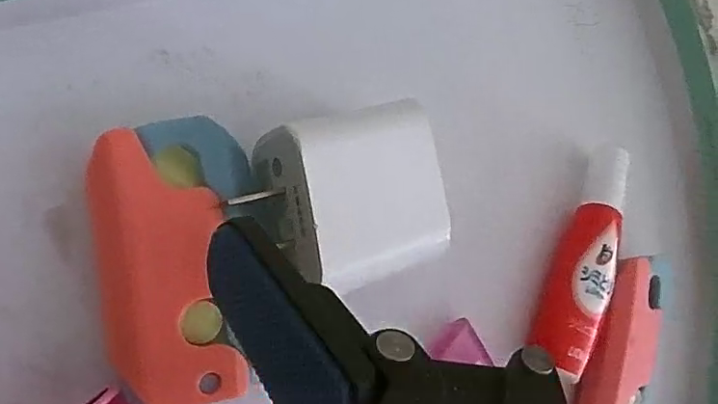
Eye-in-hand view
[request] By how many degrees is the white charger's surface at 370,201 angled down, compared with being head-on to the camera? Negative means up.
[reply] -10
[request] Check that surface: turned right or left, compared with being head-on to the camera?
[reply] Right
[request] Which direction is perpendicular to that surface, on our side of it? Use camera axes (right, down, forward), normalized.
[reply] [0.57, -0.13, -0.81]
